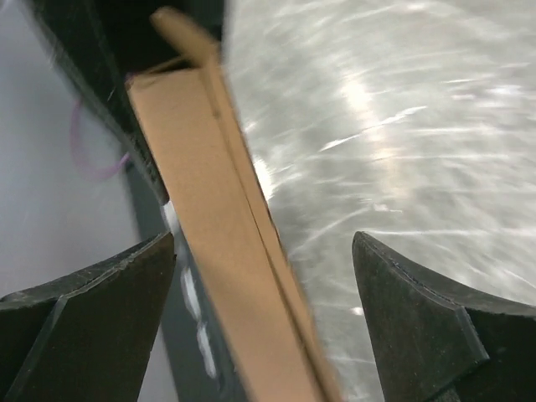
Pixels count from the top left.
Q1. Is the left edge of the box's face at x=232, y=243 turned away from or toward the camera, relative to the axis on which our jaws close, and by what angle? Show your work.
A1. Normal (right, down, forward): (0.07, 0.11, -0.99)
Line between the fingertips: (1.00, 0.00, -0.03)
Result: 6 degrees toward

